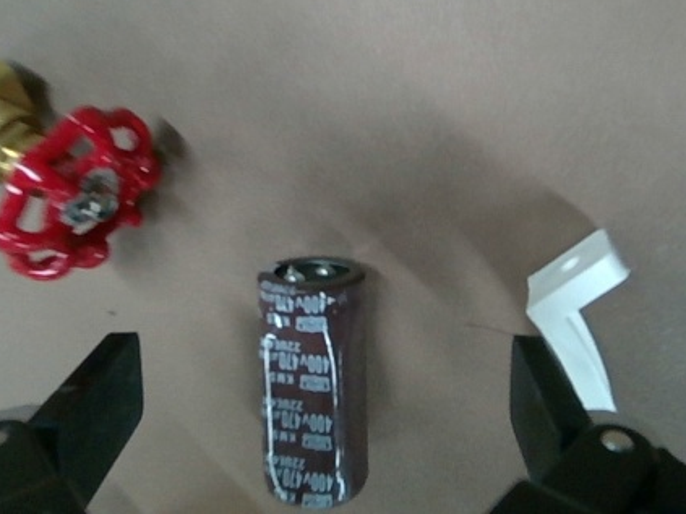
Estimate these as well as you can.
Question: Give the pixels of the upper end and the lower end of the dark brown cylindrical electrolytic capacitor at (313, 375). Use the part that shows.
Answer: (308, 258) and (318, 508)

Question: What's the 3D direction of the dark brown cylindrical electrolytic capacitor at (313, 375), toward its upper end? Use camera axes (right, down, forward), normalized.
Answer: (-0.04, -0.96, -0.26)

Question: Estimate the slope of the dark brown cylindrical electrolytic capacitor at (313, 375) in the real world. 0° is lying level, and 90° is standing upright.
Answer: 1 degree.

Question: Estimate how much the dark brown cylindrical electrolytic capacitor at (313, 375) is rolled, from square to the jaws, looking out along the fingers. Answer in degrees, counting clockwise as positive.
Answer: -1

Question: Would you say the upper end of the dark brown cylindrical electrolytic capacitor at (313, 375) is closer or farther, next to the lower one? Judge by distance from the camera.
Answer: Closer.

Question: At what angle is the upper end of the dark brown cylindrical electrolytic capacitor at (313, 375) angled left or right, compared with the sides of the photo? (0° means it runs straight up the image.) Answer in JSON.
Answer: {"direction": "left", "degrees": 2}

